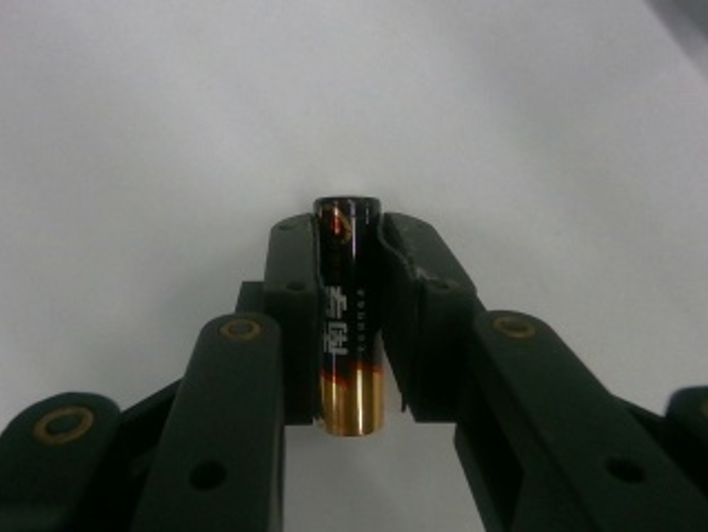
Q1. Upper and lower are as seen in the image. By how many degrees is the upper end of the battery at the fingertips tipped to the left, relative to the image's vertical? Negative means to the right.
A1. 3

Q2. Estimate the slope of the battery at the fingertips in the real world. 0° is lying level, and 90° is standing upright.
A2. 2°

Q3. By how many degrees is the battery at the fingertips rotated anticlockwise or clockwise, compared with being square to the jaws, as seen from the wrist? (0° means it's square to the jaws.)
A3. 3° anticlockwise

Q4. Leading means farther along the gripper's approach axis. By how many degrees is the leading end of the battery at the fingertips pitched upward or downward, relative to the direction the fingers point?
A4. 73° upward

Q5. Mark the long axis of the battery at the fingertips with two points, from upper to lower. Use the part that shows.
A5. (346, 197) and (357, 435)

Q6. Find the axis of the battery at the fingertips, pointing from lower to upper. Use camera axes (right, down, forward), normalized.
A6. [-0.05, -1.00, -0.01]

